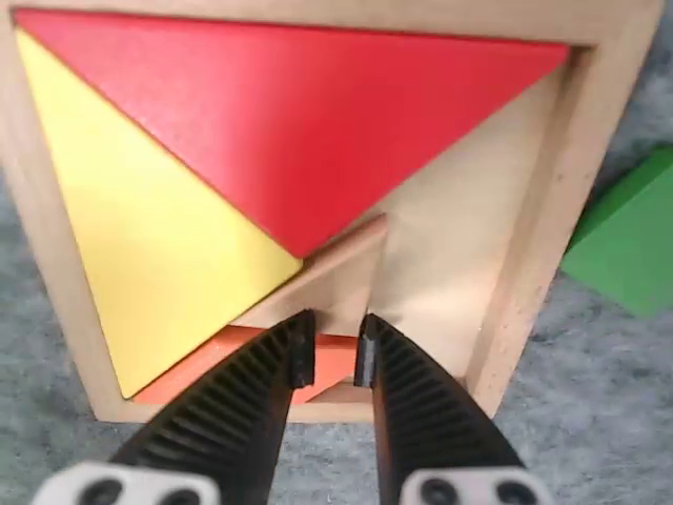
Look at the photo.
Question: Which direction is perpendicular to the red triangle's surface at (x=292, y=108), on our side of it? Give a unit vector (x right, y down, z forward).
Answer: [0.05, 0.58, -0.81]

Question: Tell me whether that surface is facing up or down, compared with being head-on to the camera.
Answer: Down

